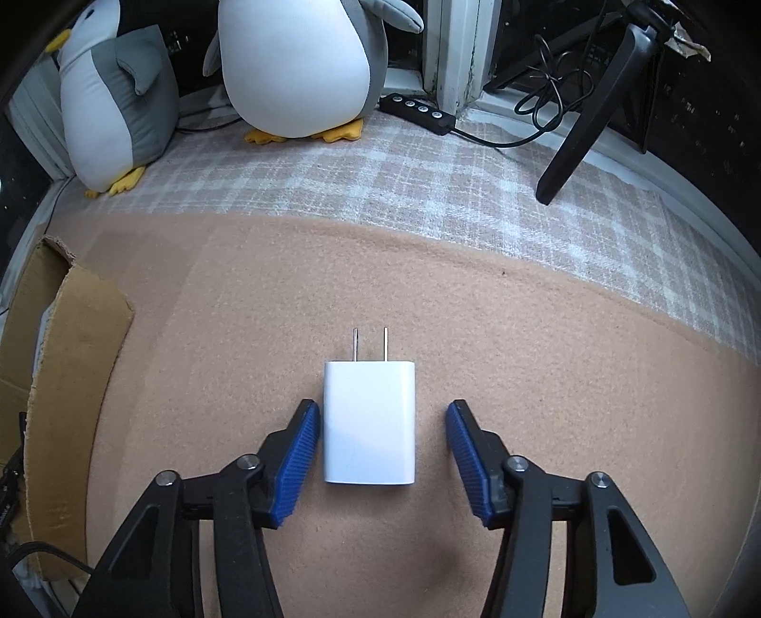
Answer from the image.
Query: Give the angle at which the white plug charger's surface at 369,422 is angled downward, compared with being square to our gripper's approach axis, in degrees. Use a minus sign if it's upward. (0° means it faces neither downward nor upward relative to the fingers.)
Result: -32
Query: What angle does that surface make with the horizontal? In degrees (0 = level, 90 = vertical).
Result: 3°
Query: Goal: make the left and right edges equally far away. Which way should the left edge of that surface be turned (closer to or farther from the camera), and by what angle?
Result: turn it 5° closer to the camera
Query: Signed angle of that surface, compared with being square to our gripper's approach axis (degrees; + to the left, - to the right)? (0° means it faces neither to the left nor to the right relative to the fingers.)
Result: 3
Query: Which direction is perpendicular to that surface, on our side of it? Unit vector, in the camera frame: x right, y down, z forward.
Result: x=-0.05, y=-0.36, z=-0.93
